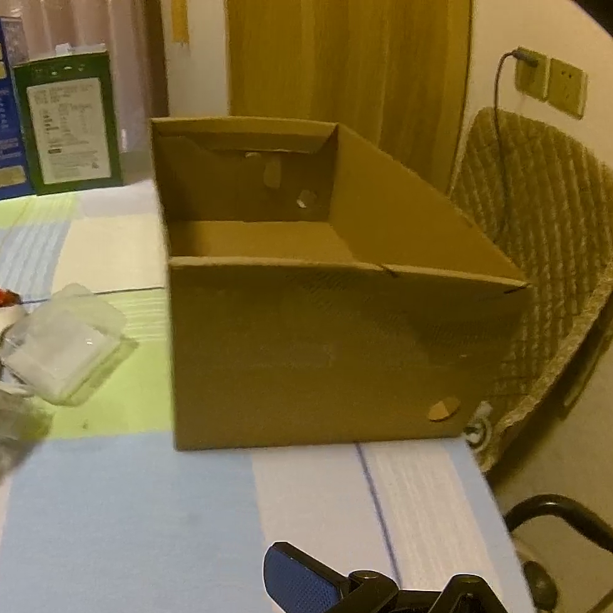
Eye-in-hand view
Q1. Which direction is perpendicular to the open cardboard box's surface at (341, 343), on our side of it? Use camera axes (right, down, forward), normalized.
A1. (0.25, 0.55, -0.79)

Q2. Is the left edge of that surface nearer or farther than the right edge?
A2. Nearer

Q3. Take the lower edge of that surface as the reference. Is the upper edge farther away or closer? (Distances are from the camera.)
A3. Closer

